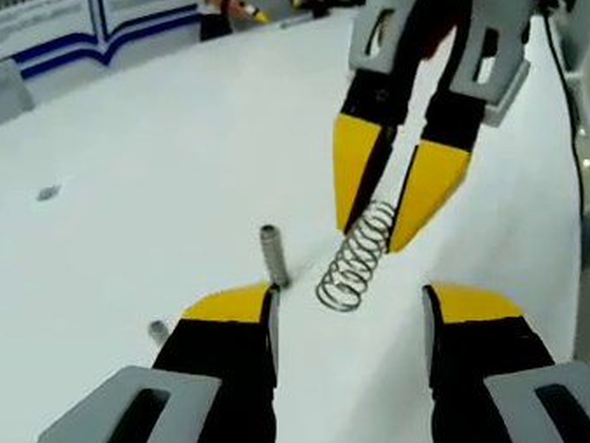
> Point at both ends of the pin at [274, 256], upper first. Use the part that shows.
[266, 224] and [282, 288]
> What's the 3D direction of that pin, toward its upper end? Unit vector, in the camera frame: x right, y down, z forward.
[-0.13, -0.78, -0.61]
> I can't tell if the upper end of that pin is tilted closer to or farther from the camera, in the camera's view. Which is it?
closer
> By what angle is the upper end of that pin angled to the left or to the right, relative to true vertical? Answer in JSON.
{"direction": "right", "degrees": 1}
